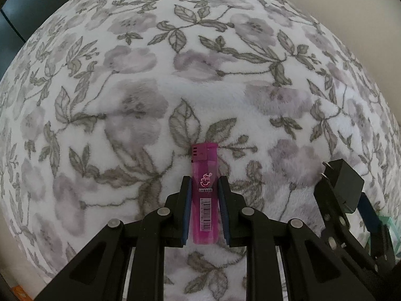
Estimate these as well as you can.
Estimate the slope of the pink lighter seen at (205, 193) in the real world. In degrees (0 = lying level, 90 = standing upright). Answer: 4 deg.
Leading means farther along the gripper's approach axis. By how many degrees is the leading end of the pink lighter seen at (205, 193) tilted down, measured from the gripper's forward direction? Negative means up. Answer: -58
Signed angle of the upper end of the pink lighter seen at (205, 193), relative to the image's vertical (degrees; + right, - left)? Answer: -2
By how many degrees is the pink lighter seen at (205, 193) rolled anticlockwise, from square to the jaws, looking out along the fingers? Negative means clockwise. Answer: 3
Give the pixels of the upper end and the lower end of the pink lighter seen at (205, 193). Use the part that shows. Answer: (203, 142) and (206, 244)
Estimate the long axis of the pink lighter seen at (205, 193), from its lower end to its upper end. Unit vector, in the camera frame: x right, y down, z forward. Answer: x=-0.03, y=-0.97, z=0.23
